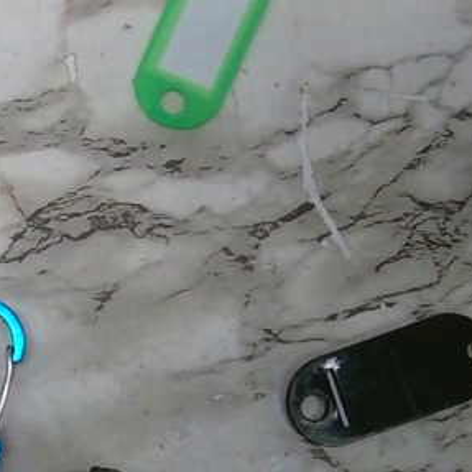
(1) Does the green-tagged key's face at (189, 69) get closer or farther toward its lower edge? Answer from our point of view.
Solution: Closer
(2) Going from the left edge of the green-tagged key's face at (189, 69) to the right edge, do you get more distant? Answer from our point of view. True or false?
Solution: True
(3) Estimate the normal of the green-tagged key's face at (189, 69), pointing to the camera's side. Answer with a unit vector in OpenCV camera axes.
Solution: [0.27, -0.24, -0.93]
